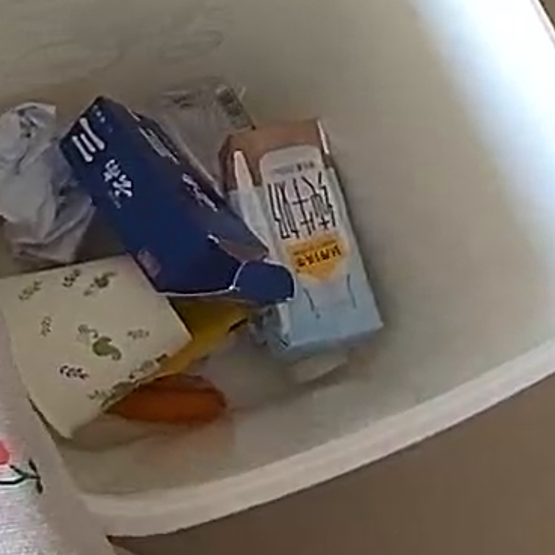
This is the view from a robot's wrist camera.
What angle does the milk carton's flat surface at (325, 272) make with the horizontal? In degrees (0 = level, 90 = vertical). 11 deg.
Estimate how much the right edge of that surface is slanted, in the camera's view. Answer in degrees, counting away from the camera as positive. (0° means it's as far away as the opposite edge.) 8
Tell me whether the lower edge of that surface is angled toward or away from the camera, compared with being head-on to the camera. Toward the camera.
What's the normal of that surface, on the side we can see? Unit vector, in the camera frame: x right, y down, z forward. x=0.08, y=-0.26, z=-0.96
